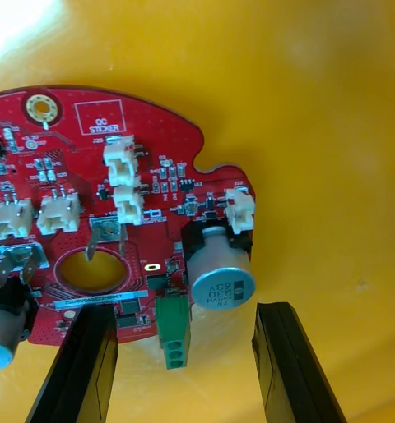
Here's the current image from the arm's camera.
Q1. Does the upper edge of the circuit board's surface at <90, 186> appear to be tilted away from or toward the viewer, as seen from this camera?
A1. Toward the viewer

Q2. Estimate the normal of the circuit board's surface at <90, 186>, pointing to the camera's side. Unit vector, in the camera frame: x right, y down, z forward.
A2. (0.14, 0.62, -0.77)

